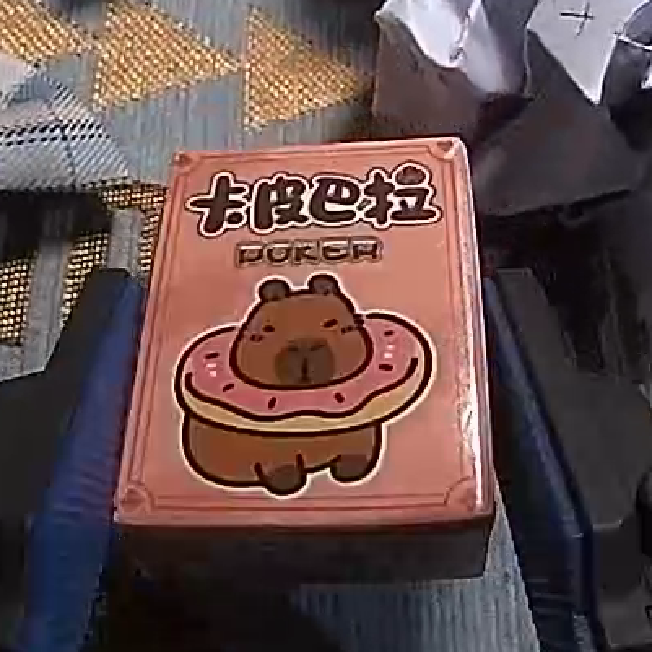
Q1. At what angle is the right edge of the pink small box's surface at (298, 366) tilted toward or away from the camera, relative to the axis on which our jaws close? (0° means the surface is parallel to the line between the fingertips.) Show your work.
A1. Normal (right, down, forward): x=-0.10, y=-0.57, z=-0.82
Line between the fingertips: x=1.00, y=0.00, z=0.04
Result: toward the camera by 7°

